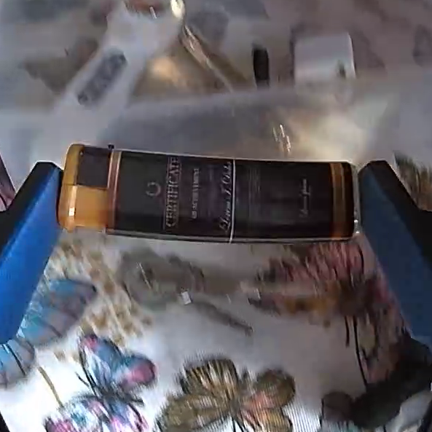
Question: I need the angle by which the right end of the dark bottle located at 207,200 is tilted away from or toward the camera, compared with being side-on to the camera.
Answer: 6° away from the camera

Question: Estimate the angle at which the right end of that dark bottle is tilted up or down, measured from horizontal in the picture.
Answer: 3° down

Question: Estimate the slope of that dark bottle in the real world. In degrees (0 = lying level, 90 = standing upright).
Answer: 1°

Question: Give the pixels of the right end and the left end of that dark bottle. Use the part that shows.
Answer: 357,203 and 58,186

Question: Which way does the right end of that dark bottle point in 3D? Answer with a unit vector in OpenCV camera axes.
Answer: x=0.99, y=0.05, z=0.12

